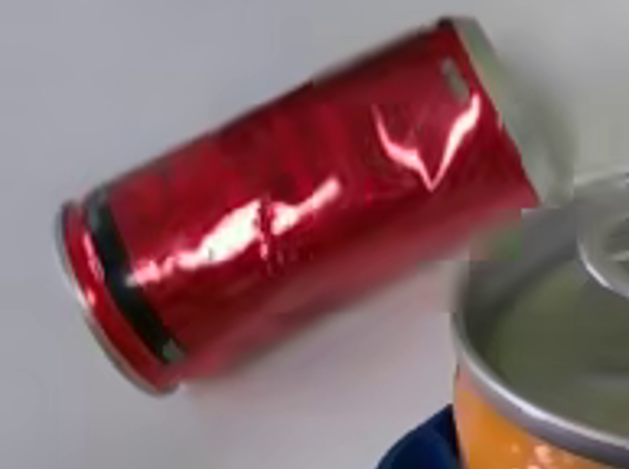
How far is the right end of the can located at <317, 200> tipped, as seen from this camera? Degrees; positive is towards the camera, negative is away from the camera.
9
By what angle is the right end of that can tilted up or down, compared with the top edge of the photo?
Up by 29 degrees
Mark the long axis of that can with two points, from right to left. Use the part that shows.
<518, 89> and <91, 325>
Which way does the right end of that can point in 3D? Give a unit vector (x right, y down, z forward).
(0.86, -0.48, -0.16)
